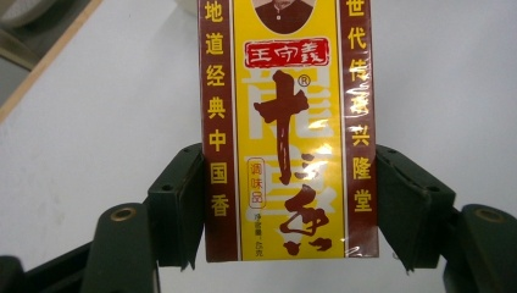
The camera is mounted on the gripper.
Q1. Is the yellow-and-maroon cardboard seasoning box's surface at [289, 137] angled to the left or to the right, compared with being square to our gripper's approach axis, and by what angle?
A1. 0°

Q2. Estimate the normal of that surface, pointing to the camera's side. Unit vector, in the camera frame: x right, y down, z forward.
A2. [-0.01, -0.01, -1.00]

